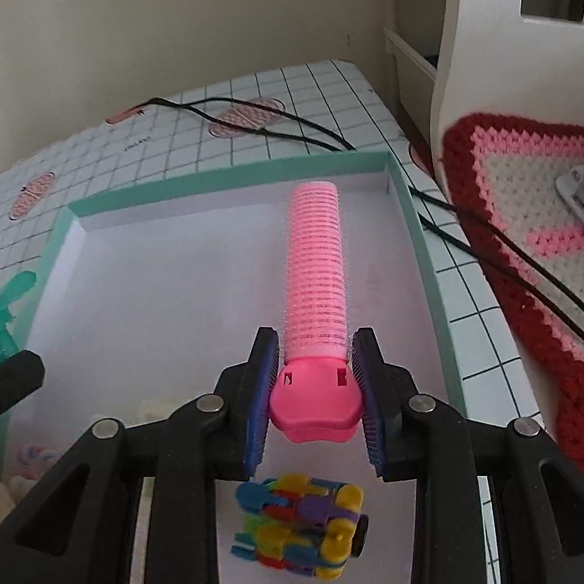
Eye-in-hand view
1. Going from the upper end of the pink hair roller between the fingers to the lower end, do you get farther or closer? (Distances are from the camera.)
Closer
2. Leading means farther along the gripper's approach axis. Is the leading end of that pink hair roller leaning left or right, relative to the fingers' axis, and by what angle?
0 degrees
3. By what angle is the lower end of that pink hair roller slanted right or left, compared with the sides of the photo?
1 degree right
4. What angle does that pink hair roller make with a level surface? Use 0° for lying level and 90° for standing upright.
0 degrees
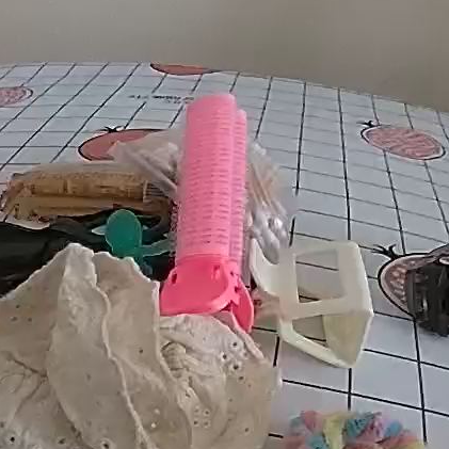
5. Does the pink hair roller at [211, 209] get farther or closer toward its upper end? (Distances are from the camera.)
Farther
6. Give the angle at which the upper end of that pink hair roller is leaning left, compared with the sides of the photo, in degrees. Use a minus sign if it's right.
-6
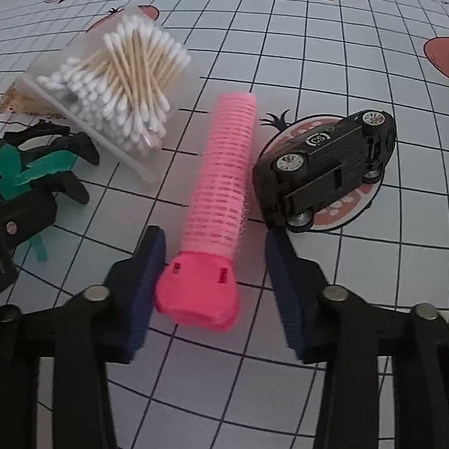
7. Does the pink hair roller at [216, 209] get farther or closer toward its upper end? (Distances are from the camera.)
Farther
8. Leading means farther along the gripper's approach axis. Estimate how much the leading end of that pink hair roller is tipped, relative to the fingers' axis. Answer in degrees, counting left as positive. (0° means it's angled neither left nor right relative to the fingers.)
-12
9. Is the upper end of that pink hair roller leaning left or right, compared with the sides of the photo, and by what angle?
12 degrees right
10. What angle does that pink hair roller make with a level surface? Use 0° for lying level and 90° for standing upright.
8 degrees
